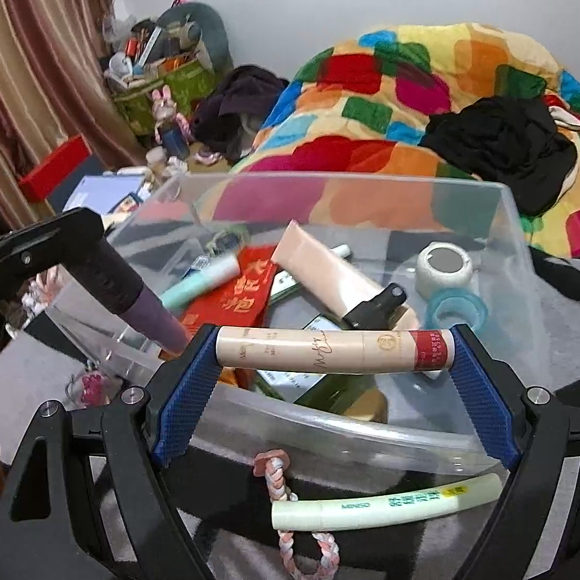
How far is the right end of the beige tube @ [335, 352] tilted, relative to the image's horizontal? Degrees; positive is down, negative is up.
0
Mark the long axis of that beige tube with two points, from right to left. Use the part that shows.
[454, 348] and [215, 347]
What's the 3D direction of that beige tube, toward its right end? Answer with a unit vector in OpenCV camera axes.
x=0.99, y=0.02, z=-0.12
